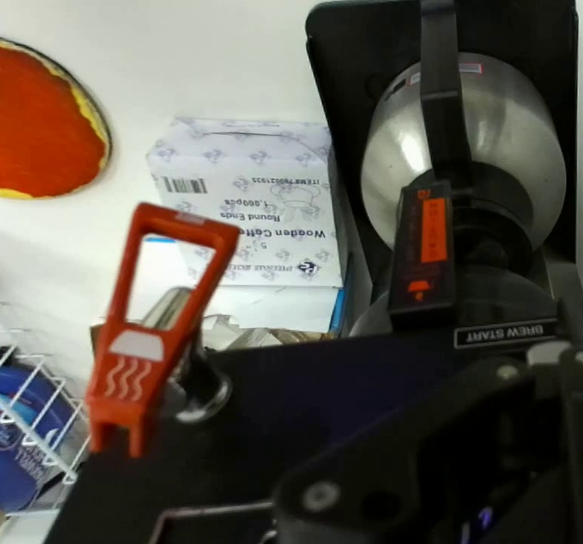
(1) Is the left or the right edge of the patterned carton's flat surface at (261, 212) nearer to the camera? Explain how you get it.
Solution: Normal (right, down, forward): [-0.19, 0.67, -0.72]
Result: right
